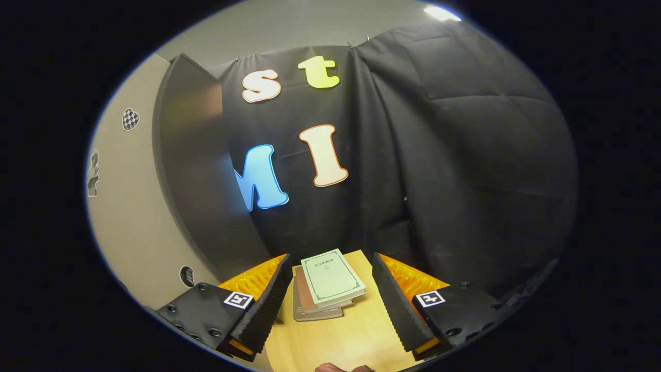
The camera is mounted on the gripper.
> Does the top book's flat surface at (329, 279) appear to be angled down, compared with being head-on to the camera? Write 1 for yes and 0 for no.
0
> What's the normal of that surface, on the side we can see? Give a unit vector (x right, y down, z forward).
(-0.20, -0.94, -0.27)
